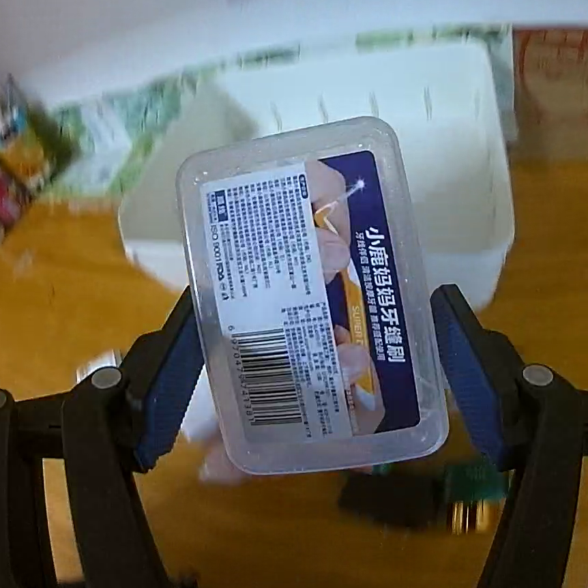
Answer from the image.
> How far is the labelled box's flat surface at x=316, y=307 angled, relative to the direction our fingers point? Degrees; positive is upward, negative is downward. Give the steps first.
Normal (right, down, forward): (-0.19, 0.07, -0.98)
Fingers: (0.06, -0.50, 0.87)
Result: 26
